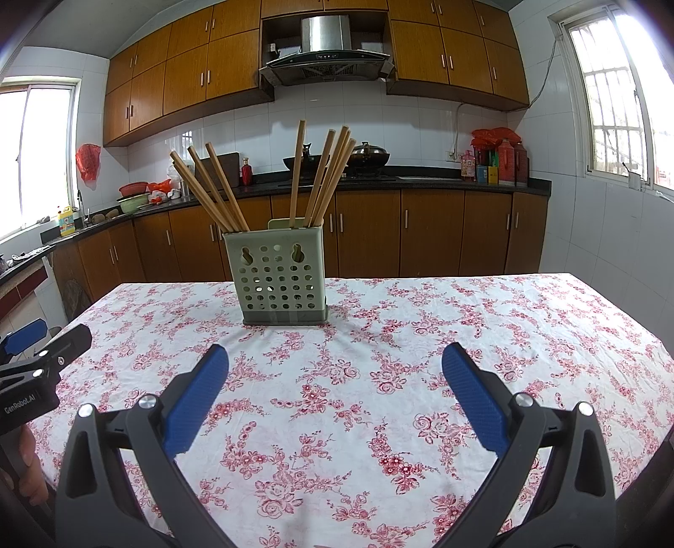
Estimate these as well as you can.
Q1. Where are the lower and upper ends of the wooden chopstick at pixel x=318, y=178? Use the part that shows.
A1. x=305, y=227 and x=333, y=129

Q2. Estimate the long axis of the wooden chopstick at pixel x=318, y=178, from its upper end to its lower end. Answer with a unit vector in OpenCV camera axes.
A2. [-0.28, 0.70, 0.66]

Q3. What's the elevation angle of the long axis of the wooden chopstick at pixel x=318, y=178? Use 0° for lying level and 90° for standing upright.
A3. 63 degrees

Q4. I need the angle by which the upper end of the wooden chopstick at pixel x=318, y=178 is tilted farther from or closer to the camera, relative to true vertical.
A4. closer by 22 degrees

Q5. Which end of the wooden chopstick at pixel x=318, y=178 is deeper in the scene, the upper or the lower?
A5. lower

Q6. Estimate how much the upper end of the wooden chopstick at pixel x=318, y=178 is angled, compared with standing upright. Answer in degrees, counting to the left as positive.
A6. -18

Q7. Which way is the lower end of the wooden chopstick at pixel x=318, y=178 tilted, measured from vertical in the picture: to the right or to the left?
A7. left

